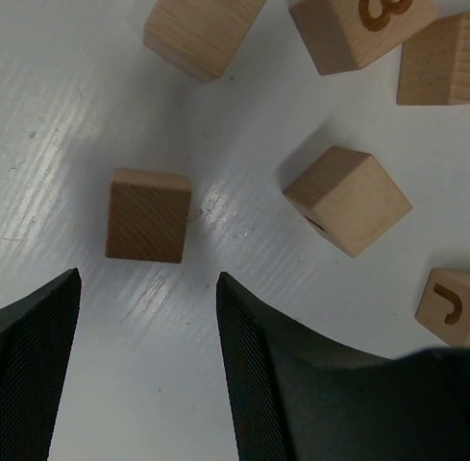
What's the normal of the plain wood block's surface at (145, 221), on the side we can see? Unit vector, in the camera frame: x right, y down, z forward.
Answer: x=0.24, y=0.31, z=-0.92
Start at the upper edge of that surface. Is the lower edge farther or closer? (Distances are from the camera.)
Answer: Farther
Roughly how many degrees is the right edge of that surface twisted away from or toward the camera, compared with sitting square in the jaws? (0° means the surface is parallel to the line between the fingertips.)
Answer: Away from the camera by 4 deg
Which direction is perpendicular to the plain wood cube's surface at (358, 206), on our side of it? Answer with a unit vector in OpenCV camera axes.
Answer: x=0.23, y=0.32, z=-0.92
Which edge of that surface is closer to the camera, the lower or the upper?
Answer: The upper edge
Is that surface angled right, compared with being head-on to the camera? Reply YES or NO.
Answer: YES
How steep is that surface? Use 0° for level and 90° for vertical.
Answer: 1 deg
